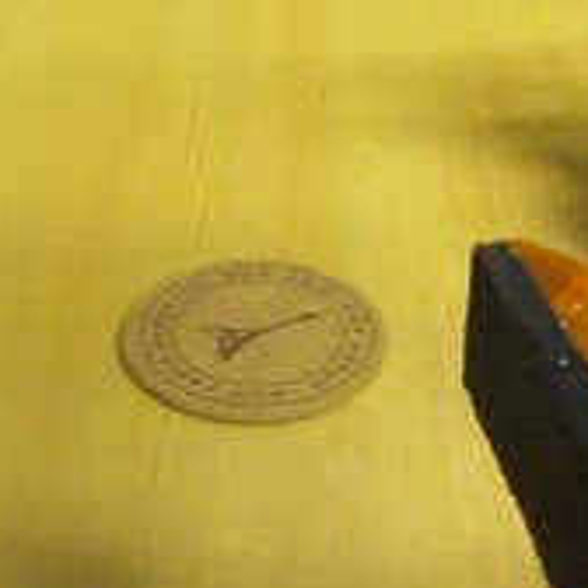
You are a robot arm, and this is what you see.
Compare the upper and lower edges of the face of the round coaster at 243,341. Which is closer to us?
The lower edge
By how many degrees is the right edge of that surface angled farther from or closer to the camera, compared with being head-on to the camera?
1° farther from the camera
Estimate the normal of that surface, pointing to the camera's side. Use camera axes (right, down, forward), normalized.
x=0.03, y=-0.69, z=-0.72
